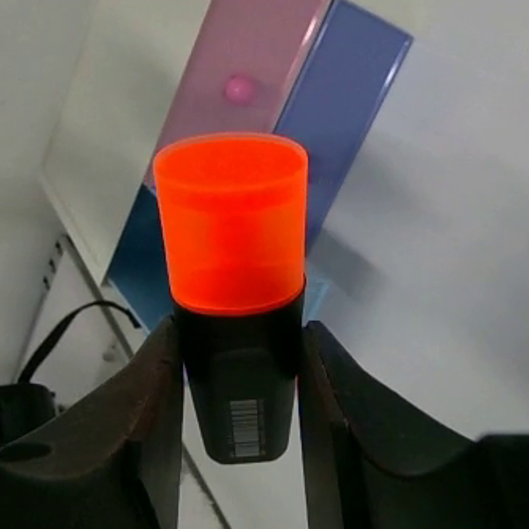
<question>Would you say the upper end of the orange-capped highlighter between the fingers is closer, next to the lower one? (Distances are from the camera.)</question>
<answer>yes</answer>
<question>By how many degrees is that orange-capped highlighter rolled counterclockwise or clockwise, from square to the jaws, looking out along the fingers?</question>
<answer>CCW by 3 deg</answer>
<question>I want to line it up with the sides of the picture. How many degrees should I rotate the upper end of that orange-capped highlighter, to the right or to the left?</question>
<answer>turn it right by 6 deg</answer>
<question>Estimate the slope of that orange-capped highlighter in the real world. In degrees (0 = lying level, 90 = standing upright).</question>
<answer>32 deg</answer>
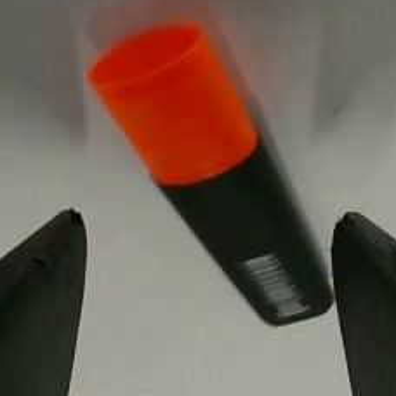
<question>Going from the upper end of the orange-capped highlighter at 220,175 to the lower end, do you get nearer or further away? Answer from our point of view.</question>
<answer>further away</answer>
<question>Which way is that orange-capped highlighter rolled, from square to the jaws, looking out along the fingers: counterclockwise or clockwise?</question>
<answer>CCW</answer>
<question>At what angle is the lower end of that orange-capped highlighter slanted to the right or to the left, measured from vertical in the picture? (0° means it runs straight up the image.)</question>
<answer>right by 32 deg</answer>
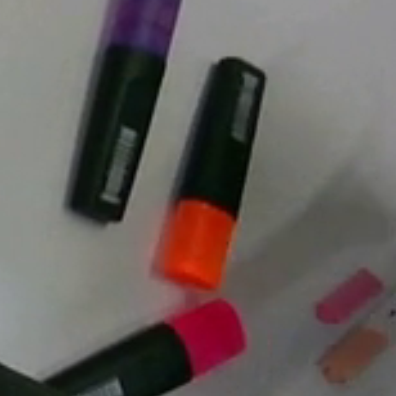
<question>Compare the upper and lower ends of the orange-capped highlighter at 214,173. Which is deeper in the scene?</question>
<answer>upper</answer>
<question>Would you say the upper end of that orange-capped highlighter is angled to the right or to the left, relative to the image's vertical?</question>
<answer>right</answer>
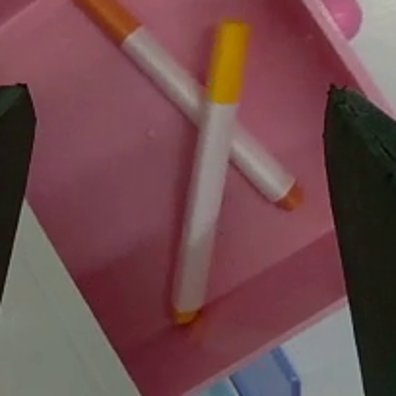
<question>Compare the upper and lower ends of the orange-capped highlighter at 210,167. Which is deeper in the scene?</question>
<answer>lower</answer>
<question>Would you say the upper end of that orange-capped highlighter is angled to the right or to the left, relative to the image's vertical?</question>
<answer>right</answer>
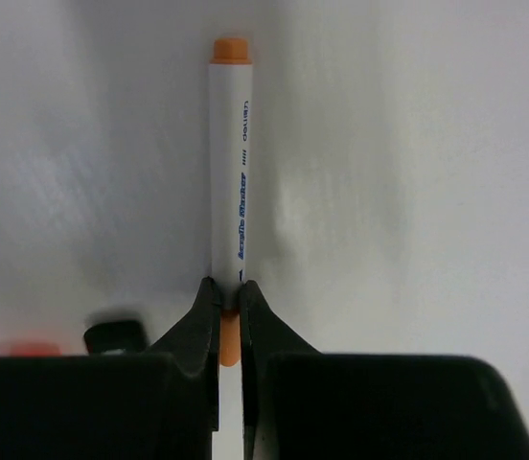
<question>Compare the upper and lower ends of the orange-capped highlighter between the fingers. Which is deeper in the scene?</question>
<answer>lower</answer>
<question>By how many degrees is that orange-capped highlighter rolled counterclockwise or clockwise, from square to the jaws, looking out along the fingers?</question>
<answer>CW by 1 deg</answer>
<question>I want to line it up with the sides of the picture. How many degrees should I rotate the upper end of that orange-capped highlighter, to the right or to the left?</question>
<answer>0 deg</answer>
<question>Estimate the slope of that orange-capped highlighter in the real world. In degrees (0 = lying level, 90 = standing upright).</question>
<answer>3 deg</answer>
